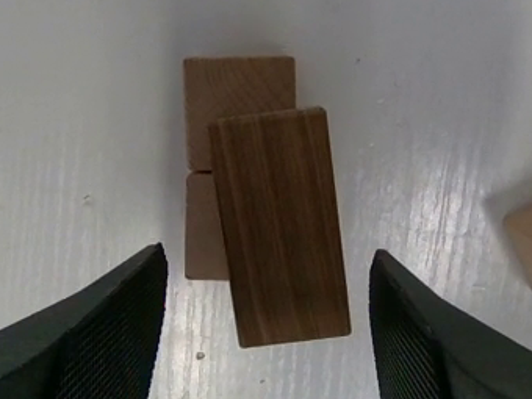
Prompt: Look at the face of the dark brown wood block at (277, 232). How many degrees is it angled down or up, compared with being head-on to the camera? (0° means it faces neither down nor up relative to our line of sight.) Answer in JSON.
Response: {"direction": "down", "degrees": 14}

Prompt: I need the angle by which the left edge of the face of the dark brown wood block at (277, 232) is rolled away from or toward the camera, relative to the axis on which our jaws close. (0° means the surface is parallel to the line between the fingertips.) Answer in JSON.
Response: {"direction": "toward", "degrees": 2}

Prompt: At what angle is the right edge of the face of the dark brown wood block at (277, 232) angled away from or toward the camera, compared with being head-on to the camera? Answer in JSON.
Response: {"direction": "none", "degrees": 0}

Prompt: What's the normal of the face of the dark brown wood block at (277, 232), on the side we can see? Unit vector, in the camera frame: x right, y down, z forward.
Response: (-0.01, 0.19, -0.98)

